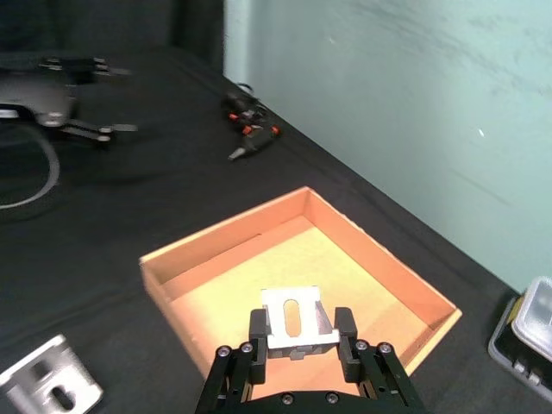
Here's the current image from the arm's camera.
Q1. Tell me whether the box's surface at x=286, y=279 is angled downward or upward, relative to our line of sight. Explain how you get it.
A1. Normal (right, down, forward): (0.18, -0.73, -0.66)
Result: Up

